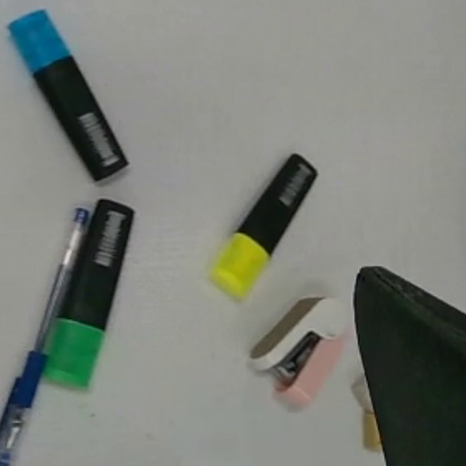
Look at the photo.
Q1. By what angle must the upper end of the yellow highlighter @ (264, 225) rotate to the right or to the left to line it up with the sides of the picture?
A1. turn it to the left by 33 degrees

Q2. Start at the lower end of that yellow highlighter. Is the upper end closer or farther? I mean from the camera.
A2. farther

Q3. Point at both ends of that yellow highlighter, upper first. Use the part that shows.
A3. (307, 159) and (222, 290)

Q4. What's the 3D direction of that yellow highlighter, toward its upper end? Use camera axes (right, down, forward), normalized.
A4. (0.51, -0.75, 0.42)

